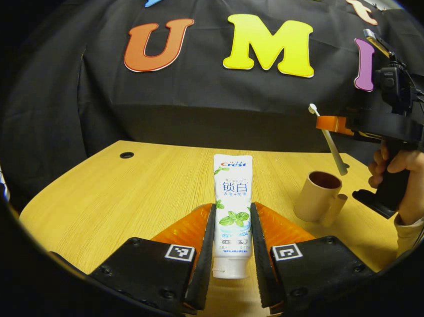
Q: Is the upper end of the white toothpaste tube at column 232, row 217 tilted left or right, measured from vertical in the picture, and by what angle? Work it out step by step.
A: Ends: upper column 233, row 154; lower column 231, row 278
Result: 1 degree right.
